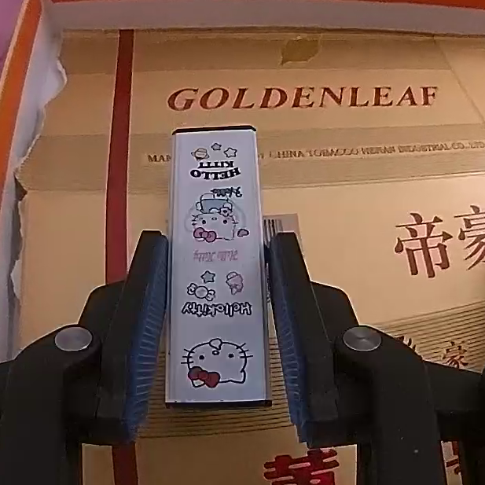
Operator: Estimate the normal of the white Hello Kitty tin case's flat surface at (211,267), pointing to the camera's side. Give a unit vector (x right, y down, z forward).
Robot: [0.04, -0.34, -0.94]
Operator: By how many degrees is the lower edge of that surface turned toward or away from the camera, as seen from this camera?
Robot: toward by 17°
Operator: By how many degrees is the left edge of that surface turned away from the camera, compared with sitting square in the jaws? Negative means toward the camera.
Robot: 1
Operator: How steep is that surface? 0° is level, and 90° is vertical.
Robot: 6°
